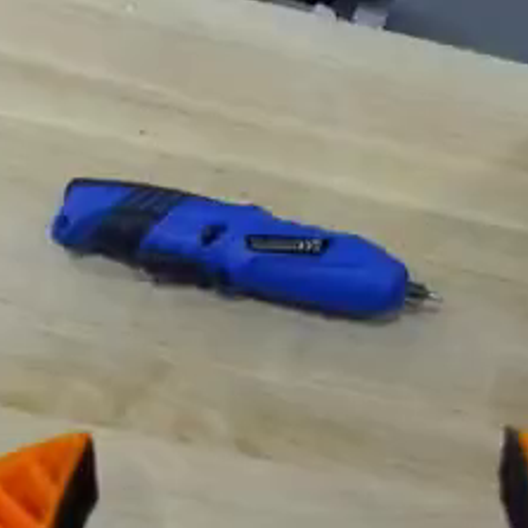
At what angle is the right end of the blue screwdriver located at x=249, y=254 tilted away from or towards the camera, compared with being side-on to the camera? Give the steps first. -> Ends: right x=436, y=301; left x=57, y=205
Axis, left to right (right, down, forward): (0.97, 0.24, -0.03)
Result: Towards by 3 degrees.
